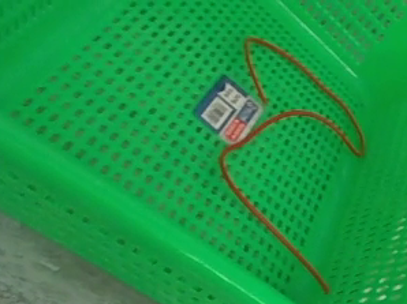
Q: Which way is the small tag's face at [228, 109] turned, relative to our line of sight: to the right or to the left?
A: right
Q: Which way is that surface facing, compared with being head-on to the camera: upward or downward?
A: up
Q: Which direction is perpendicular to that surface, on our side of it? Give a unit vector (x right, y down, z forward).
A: x=0.43, y=-0.58, z=-0.69
